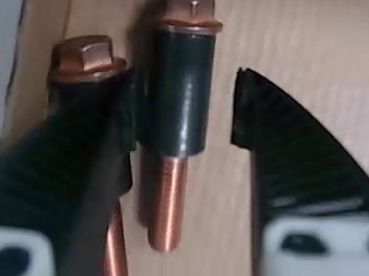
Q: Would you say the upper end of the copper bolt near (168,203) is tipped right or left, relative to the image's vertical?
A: right
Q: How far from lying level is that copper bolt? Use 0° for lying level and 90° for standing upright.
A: 8 deg
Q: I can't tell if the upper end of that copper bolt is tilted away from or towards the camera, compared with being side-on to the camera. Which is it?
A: towards
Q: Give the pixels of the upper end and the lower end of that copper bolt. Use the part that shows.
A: (175,156) and (161,252)
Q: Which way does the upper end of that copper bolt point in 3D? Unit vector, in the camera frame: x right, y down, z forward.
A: x=0.14, y=-0.86, z=-0.49
